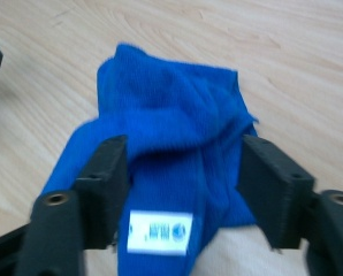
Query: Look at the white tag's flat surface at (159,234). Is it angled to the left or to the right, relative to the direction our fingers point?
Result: To the left
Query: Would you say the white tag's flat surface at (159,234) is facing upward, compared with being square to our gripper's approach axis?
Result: Yes
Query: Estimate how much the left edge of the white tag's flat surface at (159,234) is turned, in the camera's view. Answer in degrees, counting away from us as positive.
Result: 7
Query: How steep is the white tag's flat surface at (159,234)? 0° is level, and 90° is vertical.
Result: 16 degrees
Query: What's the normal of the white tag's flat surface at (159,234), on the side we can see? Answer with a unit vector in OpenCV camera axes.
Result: [-0.08, -0.34, -0.94]
